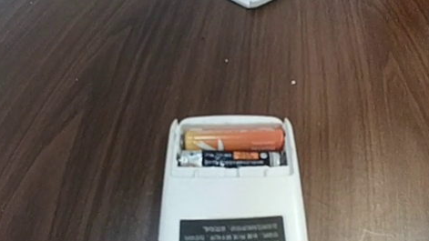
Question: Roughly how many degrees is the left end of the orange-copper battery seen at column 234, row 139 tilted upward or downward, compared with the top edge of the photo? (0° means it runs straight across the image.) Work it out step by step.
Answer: Ends: left column 184, row 139; right column 283, row 137
Result: 1 deg down

